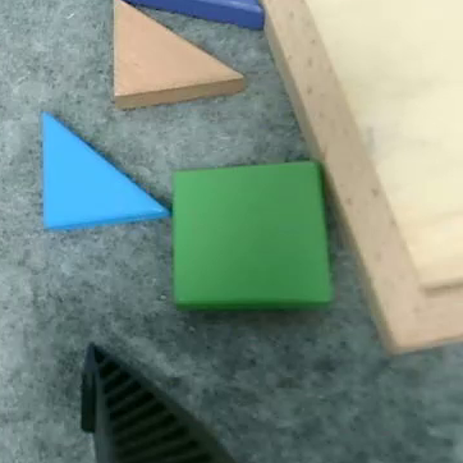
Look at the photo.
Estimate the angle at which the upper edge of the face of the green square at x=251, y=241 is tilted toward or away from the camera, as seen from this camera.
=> Away by 17°
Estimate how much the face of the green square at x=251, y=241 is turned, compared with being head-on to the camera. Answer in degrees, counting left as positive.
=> -4
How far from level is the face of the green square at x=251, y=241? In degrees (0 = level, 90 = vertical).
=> 1°
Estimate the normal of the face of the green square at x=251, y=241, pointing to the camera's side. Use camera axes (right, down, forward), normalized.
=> x=0.04, y=-0.30, z=-0.95
